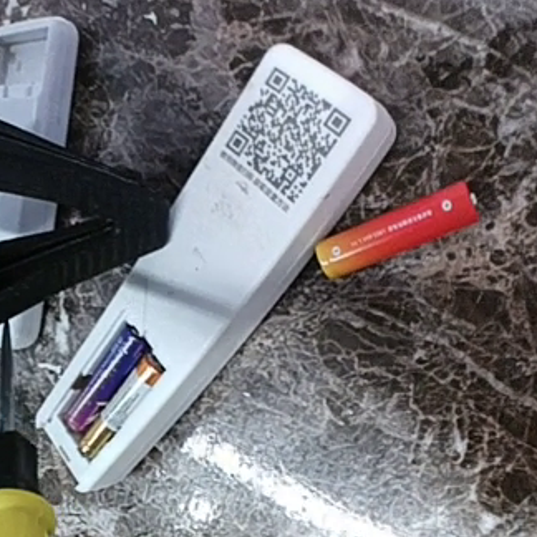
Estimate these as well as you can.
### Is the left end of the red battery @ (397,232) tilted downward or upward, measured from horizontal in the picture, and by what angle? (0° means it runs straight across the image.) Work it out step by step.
Ends: left (320,263); right (474,200)
Result: downward by 22°

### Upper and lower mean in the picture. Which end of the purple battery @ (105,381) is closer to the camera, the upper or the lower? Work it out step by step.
Ends: lower (70,429); upper (140,332)
Axis, upper to lower (right, down, forward): x=-0.59, y=0.77, z=0.27
Result: the upper end

